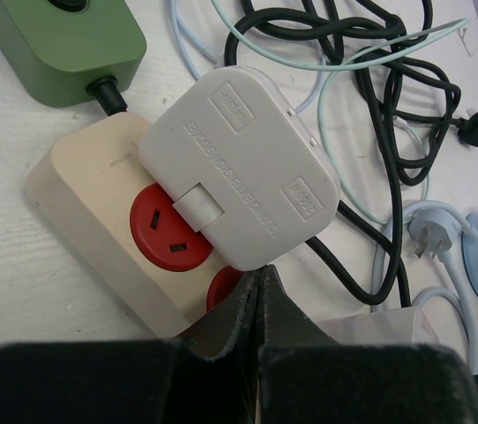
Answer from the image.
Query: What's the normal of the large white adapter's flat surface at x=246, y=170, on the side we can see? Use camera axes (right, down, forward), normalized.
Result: (-0.26, 0.37, -0.89)
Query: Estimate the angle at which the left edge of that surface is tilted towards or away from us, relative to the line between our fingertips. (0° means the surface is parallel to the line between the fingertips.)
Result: Away by 10°.
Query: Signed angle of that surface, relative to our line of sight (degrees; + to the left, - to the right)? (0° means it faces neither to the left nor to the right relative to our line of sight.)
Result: 15
